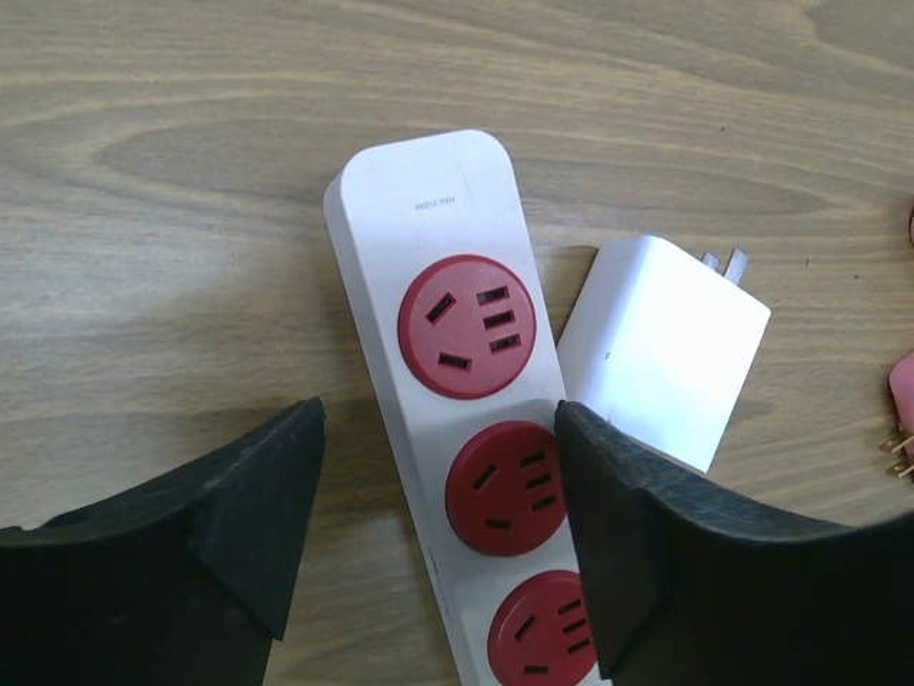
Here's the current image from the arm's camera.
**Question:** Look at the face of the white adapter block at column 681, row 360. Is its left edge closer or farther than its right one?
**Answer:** Closer.

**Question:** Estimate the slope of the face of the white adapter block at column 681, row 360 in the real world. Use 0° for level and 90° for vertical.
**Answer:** 1 degree.

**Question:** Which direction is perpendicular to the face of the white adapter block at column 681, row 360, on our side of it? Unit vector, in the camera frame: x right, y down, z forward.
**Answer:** x=0.32, y=0.05, z=-0.95

